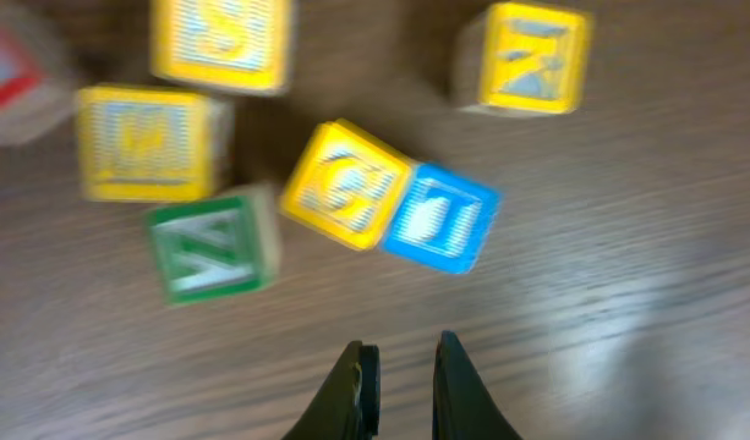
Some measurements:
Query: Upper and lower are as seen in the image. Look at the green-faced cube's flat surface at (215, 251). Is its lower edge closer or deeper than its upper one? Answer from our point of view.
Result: deeper
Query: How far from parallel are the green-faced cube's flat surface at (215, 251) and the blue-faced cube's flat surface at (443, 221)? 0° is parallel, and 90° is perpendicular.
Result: 4 degrees
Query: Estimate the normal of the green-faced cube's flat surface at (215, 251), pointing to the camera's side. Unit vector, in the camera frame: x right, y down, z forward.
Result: [0.17, 0.23, -0.96]
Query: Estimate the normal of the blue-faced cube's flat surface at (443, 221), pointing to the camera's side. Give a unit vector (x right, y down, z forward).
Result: [0.13, 0.18, -0.97]
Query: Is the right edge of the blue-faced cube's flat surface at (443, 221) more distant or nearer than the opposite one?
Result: more distant
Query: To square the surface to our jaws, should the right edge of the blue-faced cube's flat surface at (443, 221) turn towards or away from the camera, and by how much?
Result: turn it 10 degrees towards the camera
